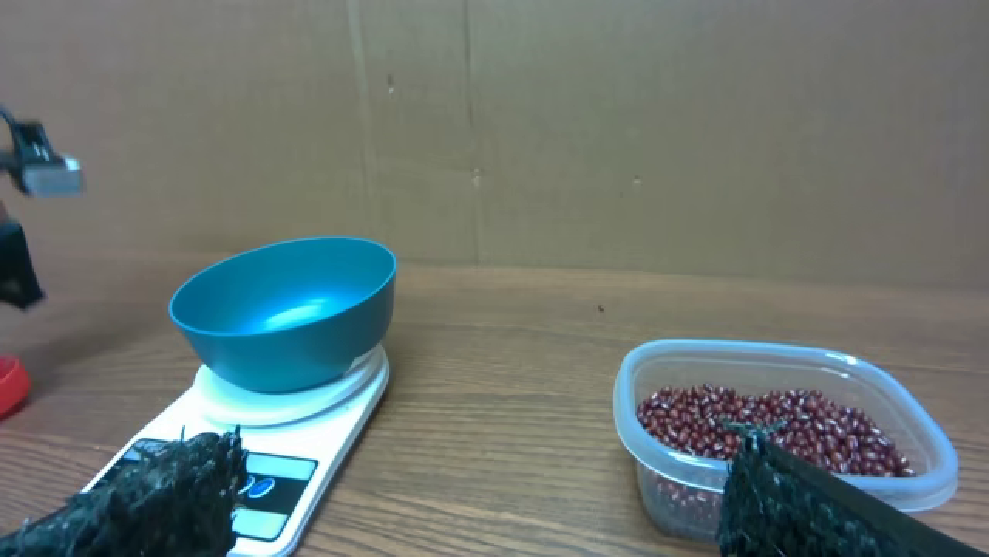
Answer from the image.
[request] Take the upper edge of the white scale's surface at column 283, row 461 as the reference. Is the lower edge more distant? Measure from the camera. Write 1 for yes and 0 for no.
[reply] 0
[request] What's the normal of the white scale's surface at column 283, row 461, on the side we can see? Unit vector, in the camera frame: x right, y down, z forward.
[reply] (-0.05, -0.86, -0.51)
